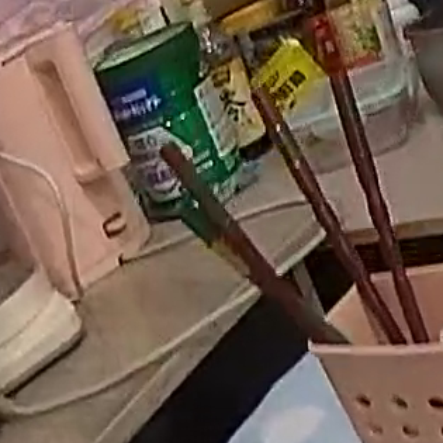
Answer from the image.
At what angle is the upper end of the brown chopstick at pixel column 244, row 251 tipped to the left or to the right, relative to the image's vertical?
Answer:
Left by 40°
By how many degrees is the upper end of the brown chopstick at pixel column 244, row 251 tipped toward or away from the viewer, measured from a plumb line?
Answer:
Away by 5°
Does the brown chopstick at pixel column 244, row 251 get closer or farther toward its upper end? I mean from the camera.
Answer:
Closer
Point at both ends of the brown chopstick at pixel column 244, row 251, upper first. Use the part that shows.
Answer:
column 159, row 145 and column 333, row 355
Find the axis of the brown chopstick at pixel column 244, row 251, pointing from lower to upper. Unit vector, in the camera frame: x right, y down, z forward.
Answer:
[-0.64, -0.75, -0.16]
